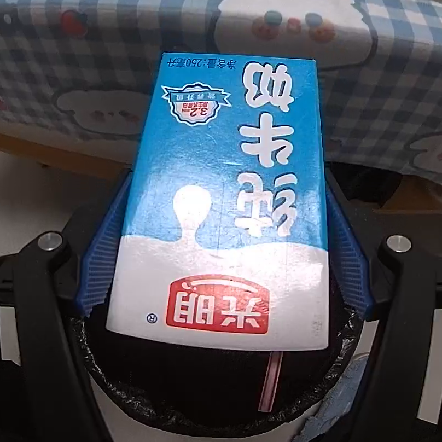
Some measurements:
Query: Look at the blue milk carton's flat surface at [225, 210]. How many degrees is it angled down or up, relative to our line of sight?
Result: 18 deg up
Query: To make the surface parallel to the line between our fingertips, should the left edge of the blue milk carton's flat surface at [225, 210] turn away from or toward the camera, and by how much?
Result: Turn it 1 deg toward the camera
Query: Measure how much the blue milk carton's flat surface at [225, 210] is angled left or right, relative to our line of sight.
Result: 1 deg left
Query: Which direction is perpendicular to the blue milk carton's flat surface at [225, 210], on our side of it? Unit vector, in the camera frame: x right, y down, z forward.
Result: x=-0.03, y=-0.28, z=-0.96
